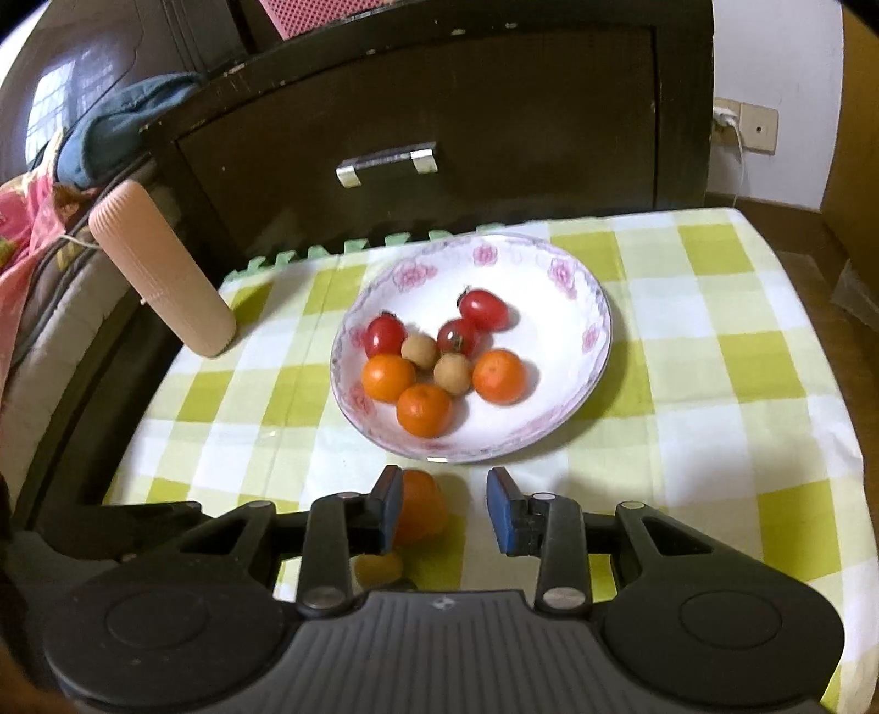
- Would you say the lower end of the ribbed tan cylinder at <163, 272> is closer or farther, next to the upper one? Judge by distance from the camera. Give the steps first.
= Ends: lower <226, 347>; upper <106, 195>
Axis, upper to lower (right, down, forward): x=0.22, y=0.60, z=0.77
Result: farther
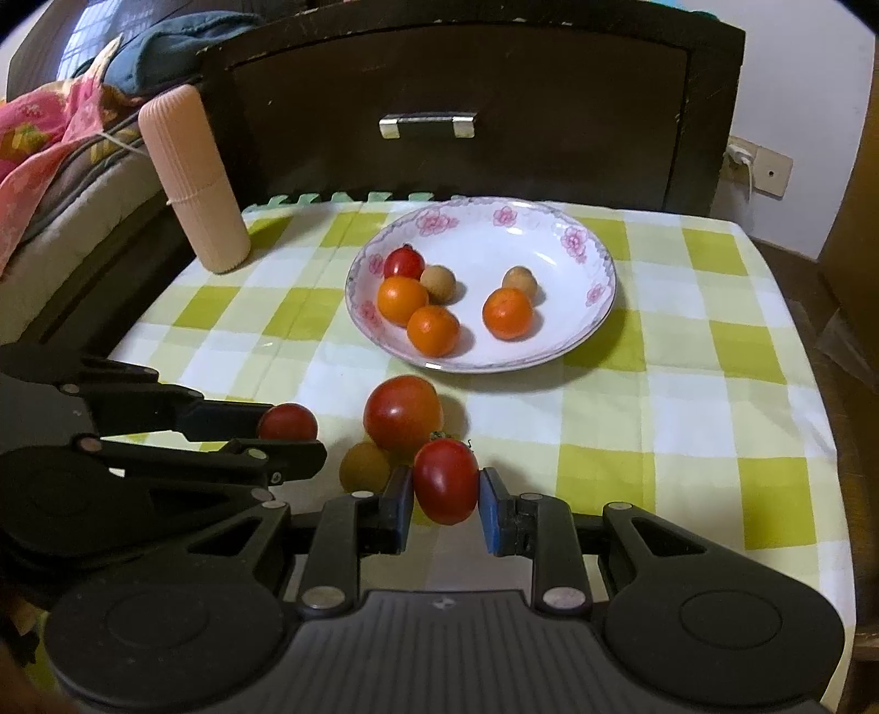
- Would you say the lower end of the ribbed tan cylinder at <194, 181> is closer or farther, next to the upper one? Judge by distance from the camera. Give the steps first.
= Ends: lower <234, 267>; upper <160, 94>
Axis, upper to lower (right, down, forward): x=0.08, y=0.62, z=0.78
Result: farther
